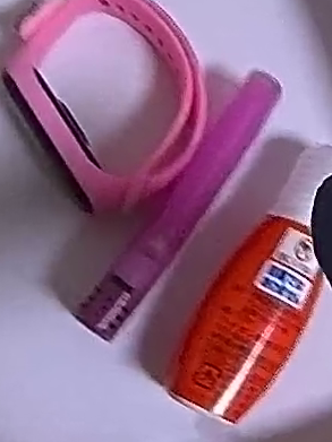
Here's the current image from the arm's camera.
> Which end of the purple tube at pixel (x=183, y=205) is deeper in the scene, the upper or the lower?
the upper end
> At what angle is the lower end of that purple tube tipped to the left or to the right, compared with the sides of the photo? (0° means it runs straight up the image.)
35° to the left
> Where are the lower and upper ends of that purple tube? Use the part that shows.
(x=90, y=330) and (x=268, y=75)
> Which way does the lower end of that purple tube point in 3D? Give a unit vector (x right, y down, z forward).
(-0.56, 0.81, -0.19)
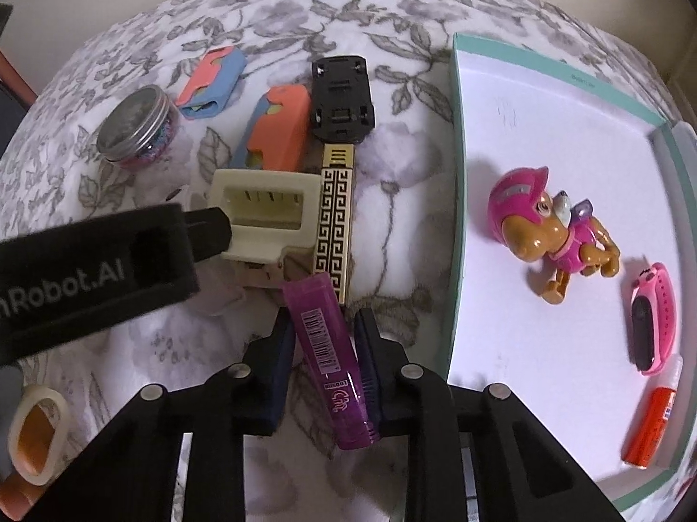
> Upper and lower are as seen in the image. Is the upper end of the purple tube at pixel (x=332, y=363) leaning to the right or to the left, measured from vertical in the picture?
to the left
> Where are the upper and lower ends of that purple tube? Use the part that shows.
(x=304, y=277) and (x=361, y=447)
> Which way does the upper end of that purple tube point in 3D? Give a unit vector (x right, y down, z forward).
(-0.31, -0.95, 0.05)
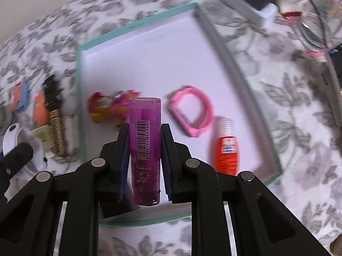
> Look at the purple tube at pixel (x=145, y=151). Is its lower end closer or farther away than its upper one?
farther away
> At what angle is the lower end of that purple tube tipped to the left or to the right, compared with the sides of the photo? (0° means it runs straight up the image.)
0°
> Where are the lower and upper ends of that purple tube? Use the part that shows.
(x=146, y=205) and (x=145, y=97)
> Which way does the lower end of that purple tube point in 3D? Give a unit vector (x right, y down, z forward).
(-0.01, 0.96, 0.29)
